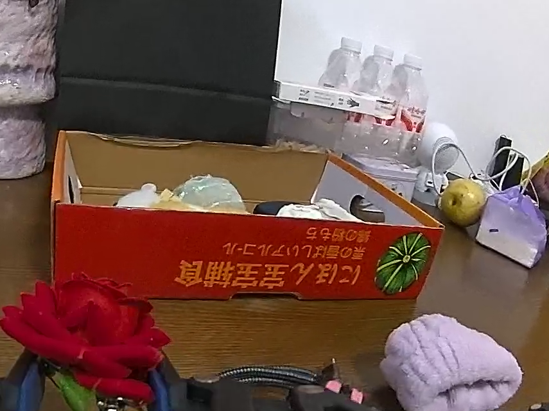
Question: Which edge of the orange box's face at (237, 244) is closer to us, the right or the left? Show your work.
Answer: Normal (right, down, forward): (0.37, 0.40, -0.84)
Result: Left.

